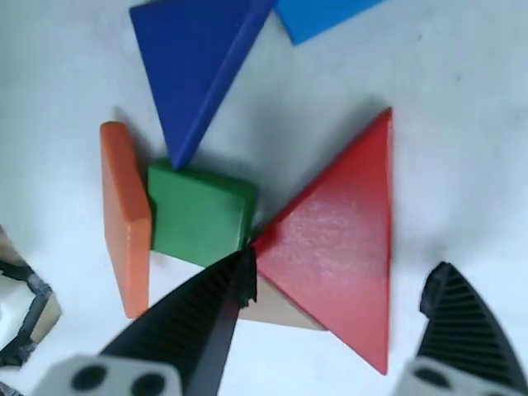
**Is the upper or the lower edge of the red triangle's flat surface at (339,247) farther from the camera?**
the lower edge

